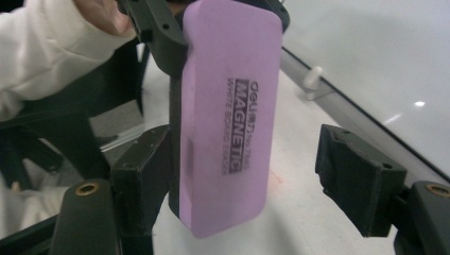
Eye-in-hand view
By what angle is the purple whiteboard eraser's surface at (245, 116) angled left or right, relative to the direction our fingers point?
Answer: right by 32°
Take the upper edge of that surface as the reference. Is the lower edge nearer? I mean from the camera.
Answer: no
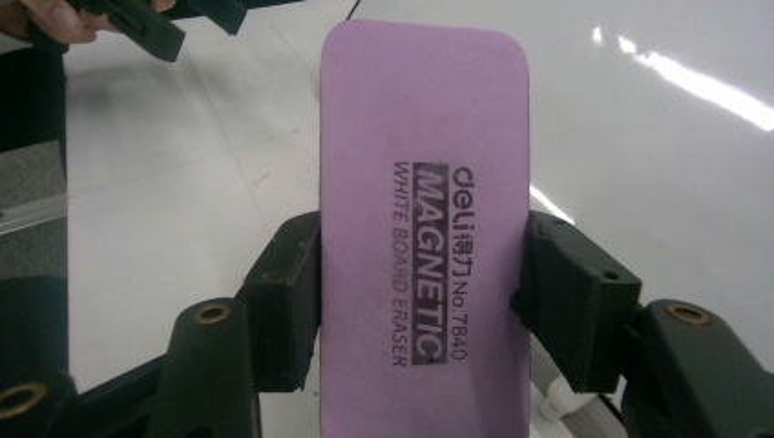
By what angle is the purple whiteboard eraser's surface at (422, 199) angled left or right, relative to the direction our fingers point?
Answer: right by 4°
